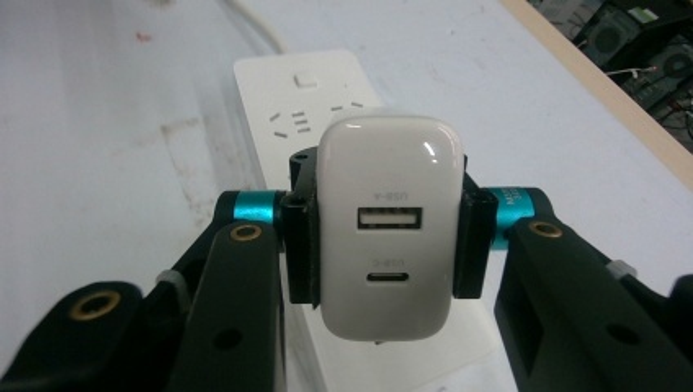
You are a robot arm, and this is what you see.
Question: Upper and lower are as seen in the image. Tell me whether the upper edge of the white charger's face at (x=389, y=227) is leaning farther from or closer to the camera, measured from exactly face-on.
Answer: closer

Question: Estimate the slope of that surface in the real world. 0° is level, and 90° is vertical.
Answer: 44 deg

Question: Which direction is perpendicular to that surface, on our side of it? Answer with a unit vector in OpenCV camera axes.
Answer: (-0.02, 0.21, -0.98)

